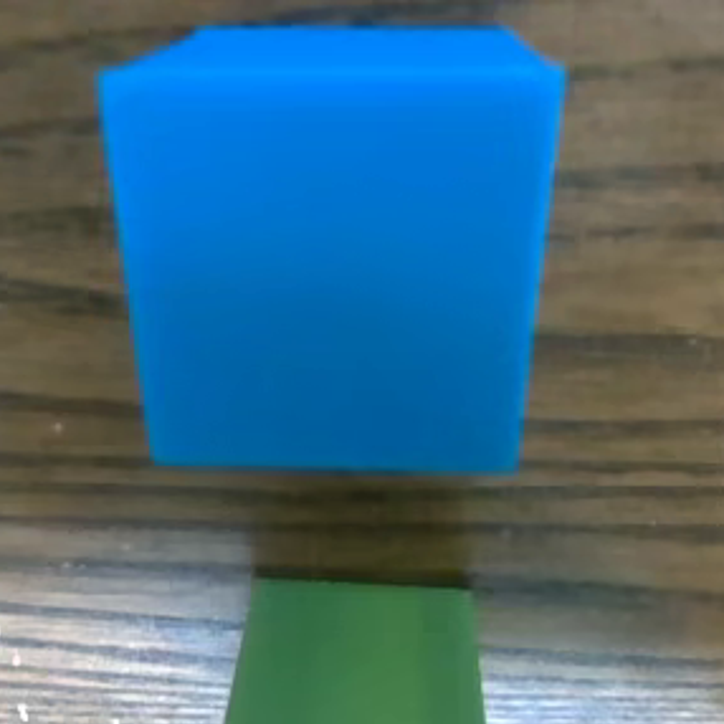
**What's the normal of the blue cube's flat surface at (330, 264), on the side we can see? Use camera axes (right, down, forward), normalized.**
x=-0.03, y=0.41, z=-0.91

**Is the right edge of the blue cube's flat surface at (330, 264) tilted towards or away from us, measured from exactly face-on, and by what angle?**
4 degrees towards

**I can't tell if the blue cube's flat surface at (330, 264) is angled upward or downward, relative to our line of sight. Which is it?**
down

